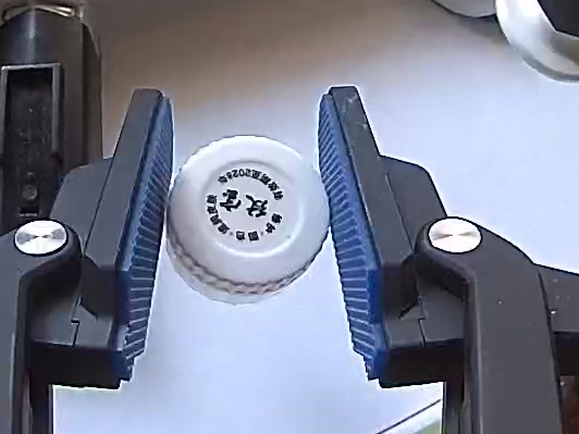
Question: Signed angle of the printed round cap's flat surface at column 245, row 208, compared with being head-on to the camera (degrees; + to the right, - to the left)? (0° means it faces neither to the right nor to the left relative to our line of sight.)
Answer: 7

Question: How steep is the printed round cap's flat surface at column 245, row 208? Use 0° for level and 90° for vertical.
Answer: 4 degrees.

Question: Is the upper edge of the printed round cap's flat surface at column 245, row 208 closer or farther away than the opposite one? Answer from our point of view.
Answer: Farther away.

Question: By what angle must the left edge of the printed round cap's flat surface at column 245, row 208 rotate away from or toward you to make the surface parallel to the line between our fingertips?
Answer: Turn it 5 degrees away from me.

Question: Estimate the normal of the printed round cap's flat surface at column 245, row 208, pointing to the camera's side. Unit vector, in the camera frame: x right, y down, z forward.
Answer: [0.17, -0.25, -0.95]

